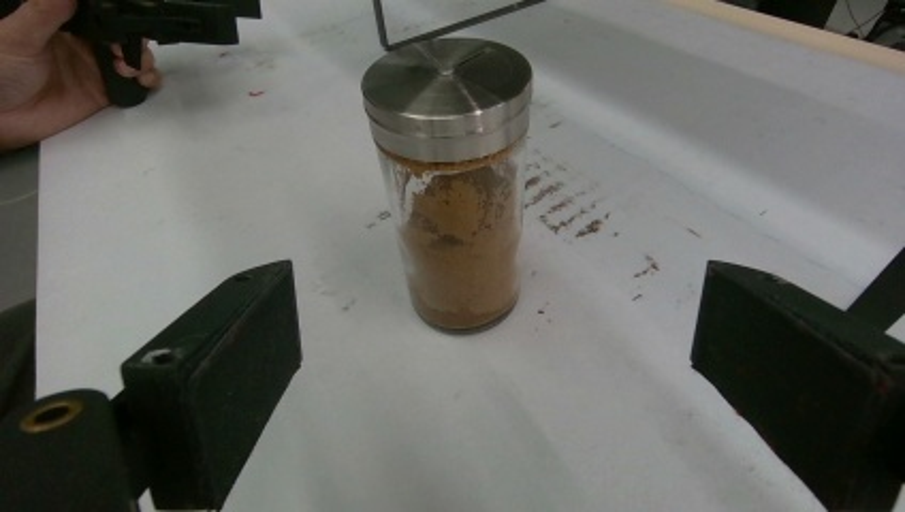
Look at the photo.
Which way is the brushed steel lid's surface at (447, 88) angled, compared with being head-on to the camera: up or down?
up
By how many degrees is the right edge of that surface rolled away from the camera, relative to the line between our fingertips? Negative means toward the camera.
-4
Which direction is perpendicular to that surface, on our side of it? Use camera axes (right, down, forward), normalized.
(-0.06, -0.67, -0.74)
